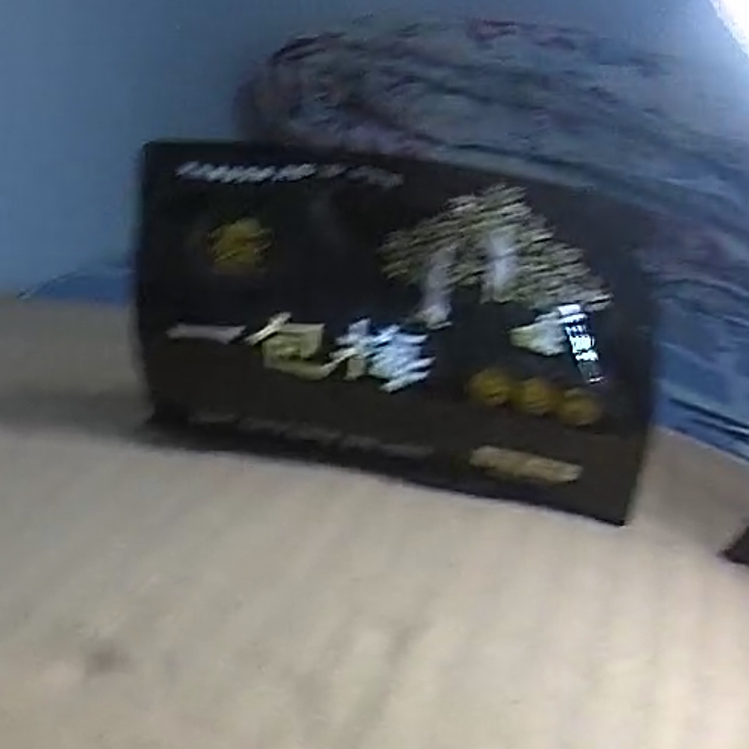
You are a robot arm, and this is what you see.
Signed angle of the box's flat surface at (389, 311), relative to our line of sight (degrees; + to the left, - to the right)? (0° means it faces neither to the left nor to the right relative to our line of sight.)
-1
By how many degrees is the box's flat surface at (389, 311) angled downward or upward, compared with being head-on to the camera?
9° upward
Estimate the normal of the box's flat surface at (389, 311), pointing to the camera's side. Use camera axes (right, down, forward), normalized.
[0.00, -0.08, -1.00]
